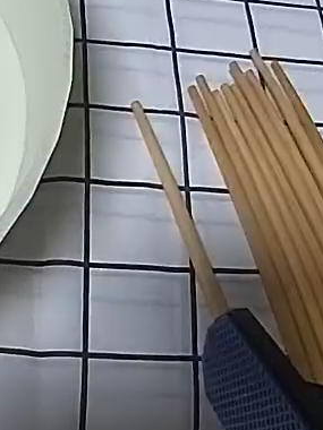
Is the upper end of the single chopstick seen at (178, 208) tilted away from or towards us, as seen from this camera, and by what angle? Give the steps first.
Ends: upper (133, 101); lower (219, 317)
Axis, lower to upper (right, down, forward): (-0.36, -0.89, 0.29)
Result: 18 deg away
